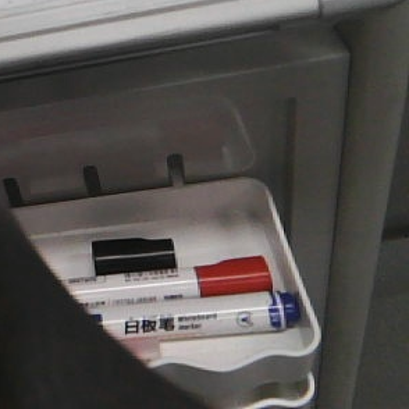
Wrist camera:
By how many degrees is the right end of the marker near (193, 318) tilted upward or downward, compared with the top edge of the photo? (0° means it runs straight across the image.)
5 degrees up
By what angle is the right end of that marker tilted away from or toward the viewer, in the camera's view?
4 degrees away
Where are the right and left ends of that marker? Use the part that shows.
(299, 309) and (94, 327)
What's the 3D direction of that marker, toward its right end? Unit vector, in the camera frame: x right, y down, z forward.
(0.98, -0.15, 0.11)
